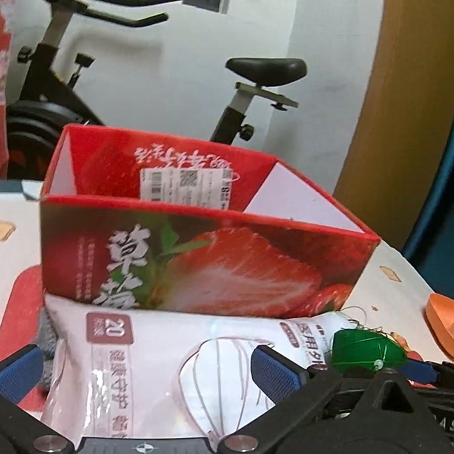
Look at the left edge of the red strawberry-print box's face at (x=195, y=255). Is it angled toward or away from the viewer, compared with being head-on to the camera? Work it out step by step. Normal (right, down, forward): [0.34, 0.48, -0.81]
Result: toward
